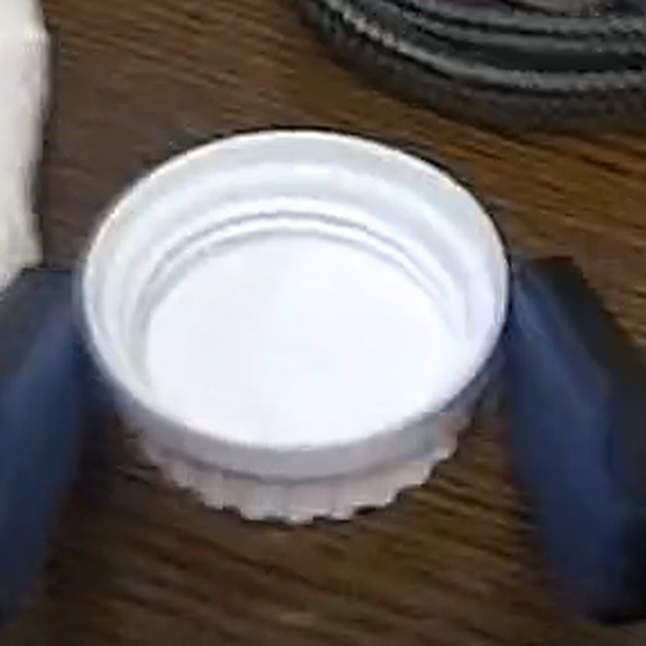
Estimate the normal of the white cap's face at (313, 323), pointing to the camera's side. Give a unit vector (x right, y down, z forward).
x=-0.03, y=-0.26, z=-0.96

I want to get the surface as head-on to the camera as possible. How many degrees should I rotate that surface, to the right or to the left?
Turn it to the right by 2 deg.

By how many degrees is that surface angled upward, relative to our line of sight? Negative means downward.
15

